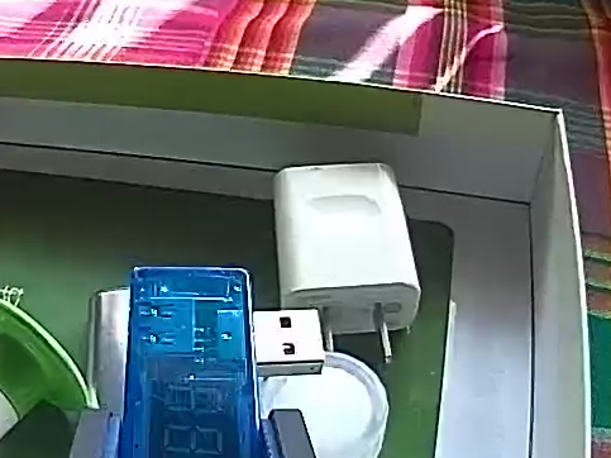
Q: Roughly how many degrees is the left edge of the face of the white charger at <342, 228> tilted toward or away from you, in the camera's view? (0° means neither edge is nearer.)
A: toward me by 6°
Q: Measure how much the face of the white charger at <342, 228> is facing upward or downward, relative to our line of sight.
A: upward by 41°
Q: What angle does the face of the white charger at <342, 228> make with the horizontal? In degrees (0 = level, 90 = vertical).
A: 2°
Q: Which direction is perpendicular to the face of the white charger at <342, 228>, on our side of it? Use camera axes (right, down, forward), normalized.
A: x=0.04, y=-0.65, z=-0.76
